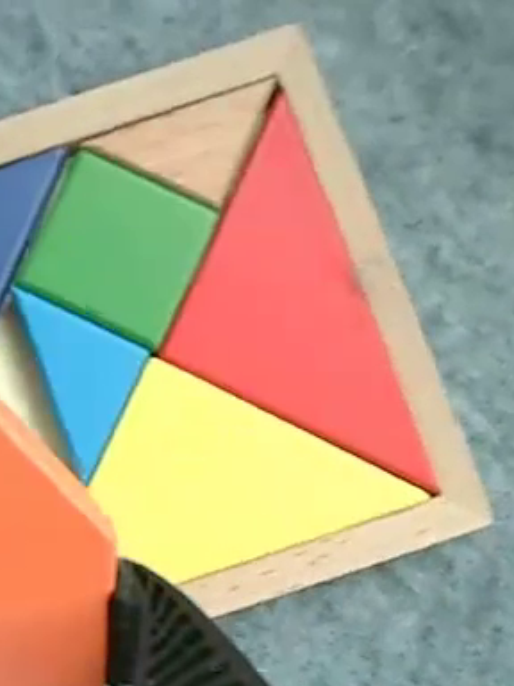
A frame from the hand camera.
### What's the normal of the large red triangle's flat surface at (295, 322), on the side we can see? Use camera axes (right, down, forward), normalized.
x=0.27, y=-0.19, z=-0.94

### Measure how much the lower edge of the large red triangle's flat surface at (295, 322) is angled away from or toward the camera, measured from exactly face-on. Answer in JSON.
{"direction": "toward", "degrees": 13}

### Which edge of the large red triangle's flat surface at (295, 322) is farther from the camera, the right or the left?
the right edge

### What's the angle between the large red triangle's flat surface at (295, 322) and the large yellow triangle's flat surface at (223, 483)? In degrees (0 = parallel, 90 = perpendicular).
1°

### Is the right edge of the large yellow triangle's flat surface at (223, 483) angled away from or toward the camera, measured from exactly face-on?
away

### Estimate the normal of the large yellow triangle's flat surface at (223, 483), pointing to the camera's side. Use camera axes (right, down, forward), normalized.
x=0.26, y=-0.17, z=-0.95

